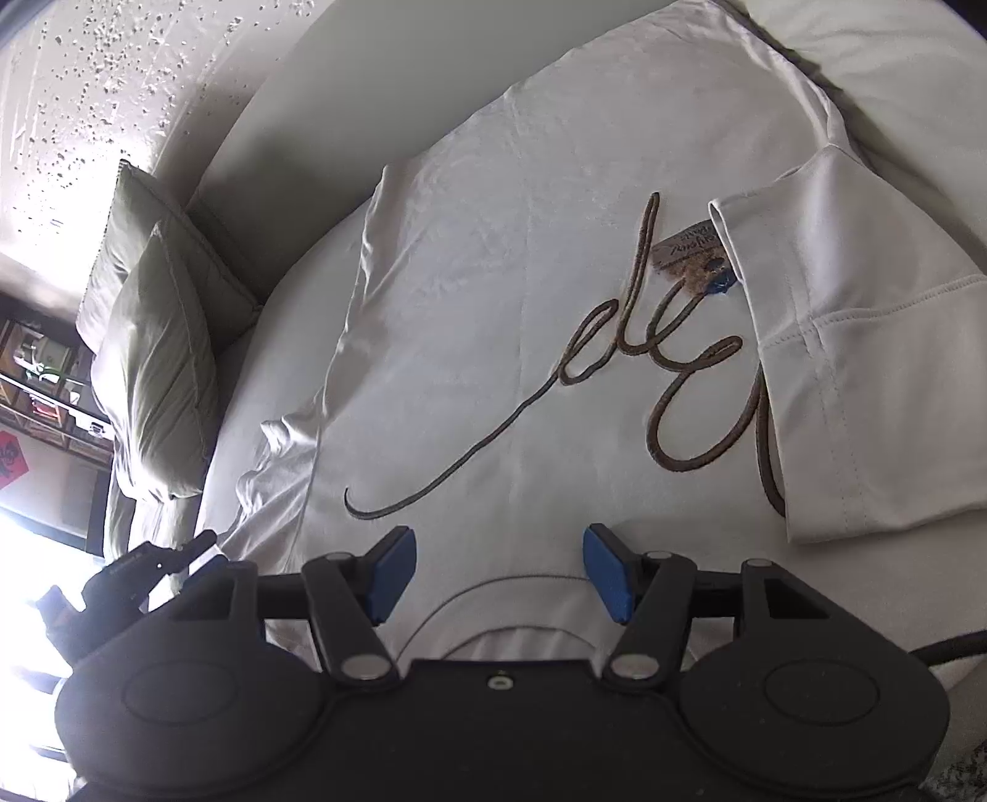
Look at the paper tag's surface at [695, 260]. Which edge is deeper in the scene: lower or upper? upper
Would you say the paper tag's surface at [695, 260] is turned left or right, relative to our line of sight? left
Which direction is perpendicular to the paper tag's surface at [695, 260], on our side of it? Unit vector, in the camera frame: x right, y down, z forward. (-0.65, -0.42, -0.63)
